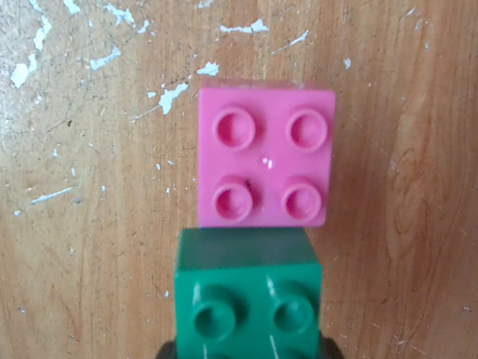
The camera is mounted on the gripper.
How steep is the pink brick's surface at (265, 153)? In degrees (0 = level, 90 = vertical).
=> 6 degrees
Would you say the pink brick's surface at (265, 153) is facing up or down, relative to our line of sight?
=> Down
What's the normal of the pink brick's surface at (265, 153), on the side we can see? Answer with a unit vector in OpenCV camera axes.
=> (0.02, 0.29, -0.96)
